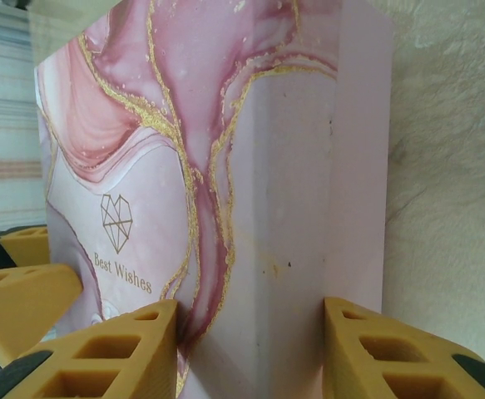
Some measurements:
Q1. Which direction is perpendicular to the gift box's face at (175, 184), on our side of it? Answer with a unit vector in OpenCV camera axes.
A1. (-0.71, 0.12, -0.70)

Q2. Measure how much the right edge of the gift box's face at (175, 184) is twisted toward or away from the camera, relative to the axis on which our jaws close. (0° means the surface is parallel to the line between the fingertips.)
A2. Toward by 43 degrees

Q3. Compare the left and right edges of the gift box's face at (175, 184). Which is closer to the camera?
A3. Right

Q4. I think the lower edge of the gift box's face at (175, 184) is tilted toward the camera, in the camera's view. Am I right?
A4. No

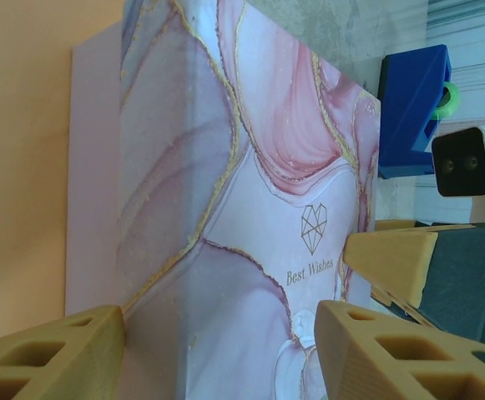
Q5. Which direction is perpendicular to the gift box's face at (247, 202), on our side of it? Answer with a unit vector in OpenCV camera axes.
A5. (0.80, 0.07, -0.59)

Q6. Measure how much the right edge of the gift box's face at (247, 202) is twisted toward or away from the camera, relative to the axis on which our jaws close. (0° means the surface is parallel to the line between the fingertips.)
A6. Away by 49 degrees

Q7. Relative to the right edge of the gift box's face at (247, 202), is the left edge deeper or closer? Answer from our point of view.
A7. Closer

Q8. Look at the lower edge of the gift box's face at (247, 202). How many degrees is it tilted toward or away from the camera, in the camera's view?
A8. Away by 7 degrees

